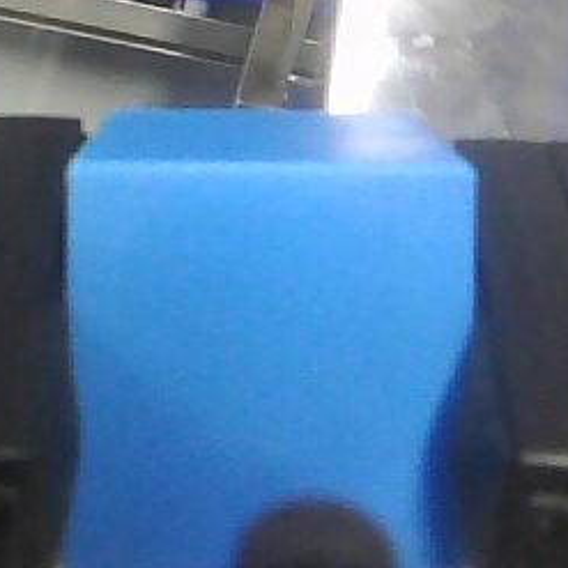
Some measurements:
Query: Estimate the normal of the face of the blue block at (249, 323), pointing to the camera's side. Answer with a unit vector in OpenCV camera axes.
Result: (0.11, 0.24, -0.96)
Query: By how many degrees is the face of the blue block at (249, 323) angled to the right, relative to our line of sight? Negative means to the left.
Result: 5
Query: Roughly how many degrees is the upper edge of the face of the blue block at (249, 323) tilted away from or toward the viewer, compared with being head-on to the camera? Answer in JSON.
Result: {"direction": "toward", "degrees": 16}
